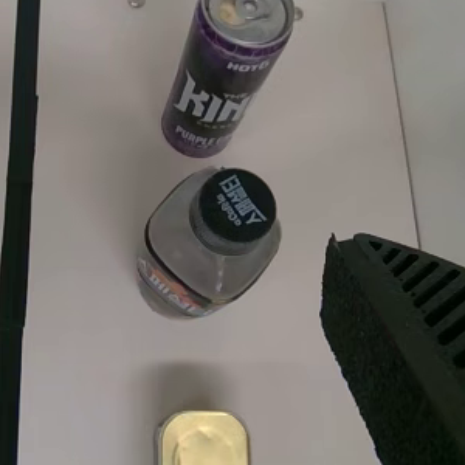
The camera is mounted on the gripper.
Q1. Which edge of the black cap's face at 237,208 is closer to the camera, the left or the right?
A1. Left

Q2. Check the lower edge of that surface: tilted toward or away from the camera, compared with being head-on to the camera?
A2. Toward

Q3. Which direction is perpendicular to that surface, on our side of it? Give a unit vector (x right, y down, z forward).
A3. [0.22, -0.27, -0.94]

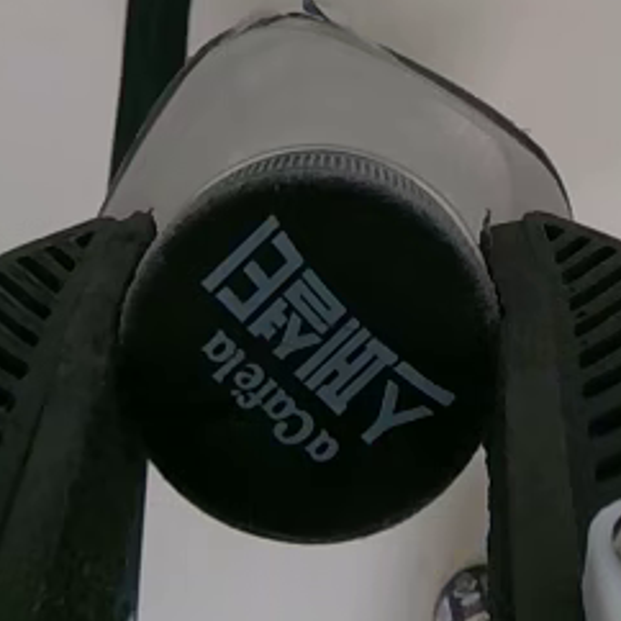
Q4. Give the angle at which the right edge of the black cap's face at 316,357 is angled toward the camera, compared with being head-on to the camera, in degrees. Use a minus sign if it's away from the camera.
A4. 4

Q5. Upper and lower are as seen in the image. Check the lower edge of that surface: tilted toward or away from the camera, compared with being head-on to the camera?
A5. Away

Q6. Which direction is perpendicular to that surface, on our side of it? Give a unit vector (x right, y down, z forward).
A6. [-0.07, 0.35, -0.93]

